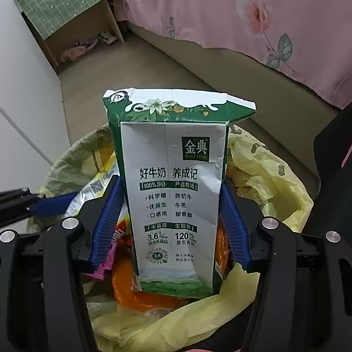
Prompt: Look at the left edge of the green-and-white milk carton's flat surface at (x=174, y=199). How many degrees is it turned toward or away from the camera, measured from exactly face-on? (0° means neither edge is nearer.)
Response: away by 1°

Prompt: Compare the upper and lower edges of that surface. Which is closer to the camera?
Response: upper

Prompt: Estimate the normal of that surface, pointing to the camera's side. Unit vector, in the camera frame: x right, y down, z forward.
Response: x=-0.01, y=0.34, z=-0.94

